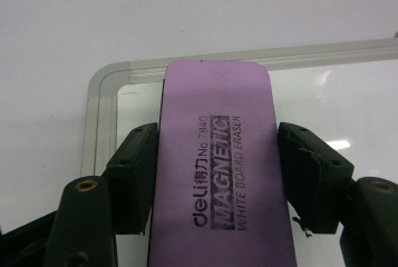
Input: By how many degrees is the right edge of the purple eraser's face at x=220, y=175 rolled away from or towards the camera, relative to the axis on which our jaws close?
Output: away from the camera by 2 degrees
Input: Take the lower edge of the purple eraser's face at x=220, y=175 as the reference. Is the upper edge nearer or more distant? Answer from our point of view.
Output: more distant
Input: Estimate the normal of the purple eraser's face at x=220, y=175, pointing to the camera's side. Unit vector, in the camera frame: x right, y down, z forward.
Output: (0.05, -0.42, -0.90)
